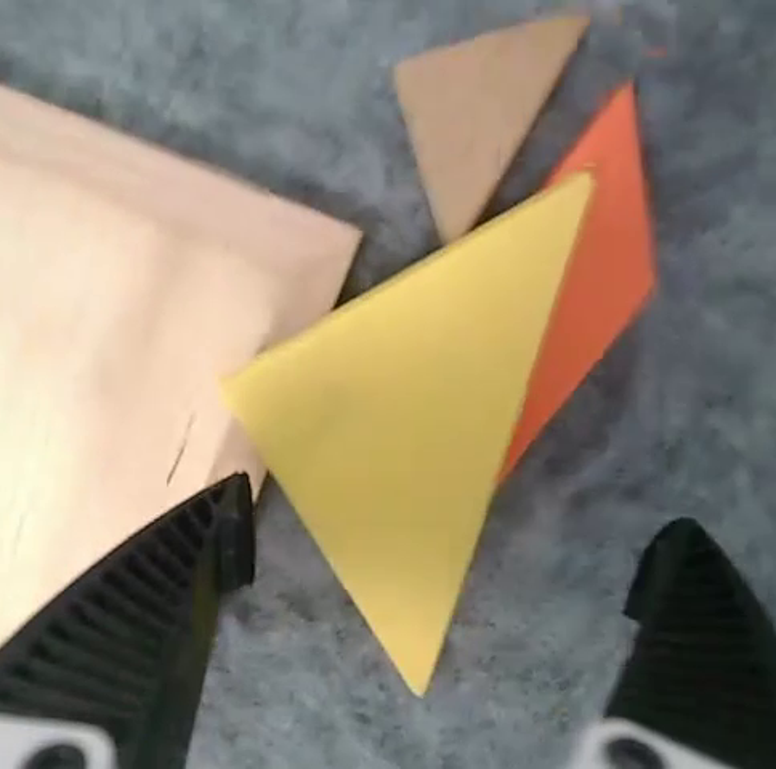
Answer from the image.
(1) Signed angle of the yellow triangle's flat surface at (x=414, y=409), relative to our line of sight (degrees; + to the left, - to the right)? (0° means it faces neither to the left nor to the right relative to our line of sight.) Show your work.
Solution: Normal (right, down, forward): (0.05, 0.20, -0.98)
Result: -5
